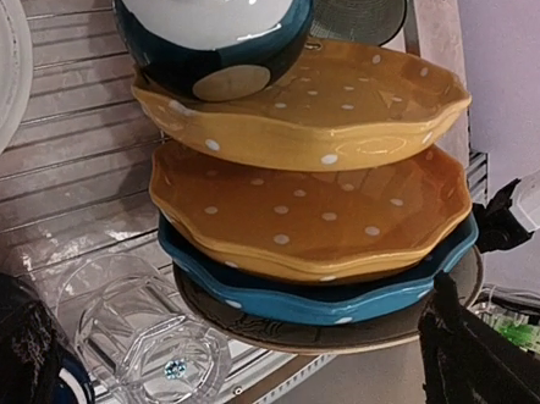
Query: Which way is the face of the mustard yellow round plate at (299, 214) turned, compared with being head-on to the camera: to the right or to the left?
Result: right
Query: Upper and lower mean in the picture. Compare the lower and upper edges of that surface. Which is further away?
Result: upper
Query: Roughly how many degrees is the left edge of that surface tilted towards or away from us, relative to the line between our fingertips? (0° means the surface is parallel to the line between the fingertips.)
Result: towards by 6°
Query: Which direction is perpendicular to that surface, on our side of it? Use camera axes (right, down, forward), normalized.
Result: [0.12, -0.85, -0.51]
